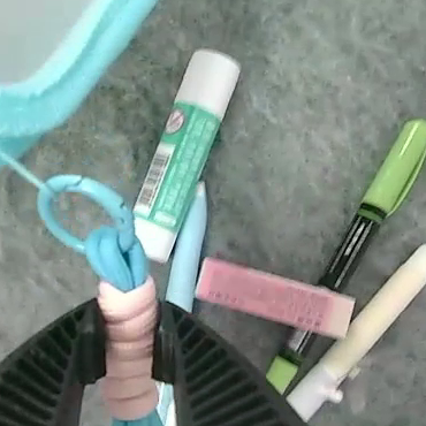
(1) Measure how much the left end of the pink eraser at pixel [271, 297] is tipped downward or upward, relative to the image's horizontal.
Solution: 17 deg up.
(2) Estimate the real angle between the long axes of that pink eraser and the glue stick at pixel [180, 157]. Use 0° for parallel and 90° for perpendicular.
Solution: 87 deg.
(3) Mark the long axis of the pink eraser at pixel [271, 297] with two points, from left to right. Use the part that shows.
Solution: [199, 275] and [350, 322]
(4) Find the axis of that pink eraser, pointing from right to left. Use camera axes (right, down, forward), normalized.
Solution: (-0.96, -0.29, -0.02)
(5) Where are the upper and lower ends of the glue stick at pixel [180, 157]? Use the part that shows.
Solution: [220, 52] and [143, 256]
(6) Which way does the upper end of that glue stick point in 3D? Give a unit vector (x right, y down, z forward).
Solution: (0.34, -0.93, 0.16)
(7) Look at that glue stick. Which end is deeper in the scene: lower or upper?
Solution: Upper.
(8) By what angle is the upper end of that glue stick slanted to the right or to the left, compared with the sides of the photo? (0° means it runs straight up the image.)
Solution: 21 deg right.
